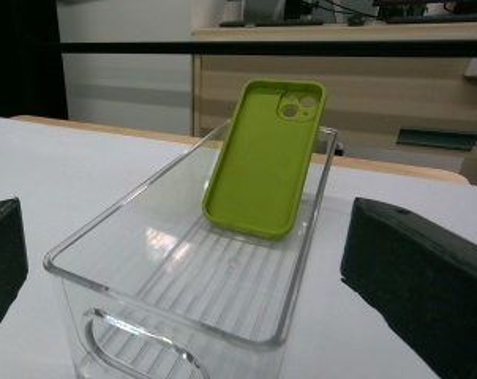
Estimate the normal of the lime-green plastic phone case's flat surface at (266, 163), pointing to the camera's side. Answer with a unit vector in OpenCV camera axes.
(-0.09, -0.45, -0.89)
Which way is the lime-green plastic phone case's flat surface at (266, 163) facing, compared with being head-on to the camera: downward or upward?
upward
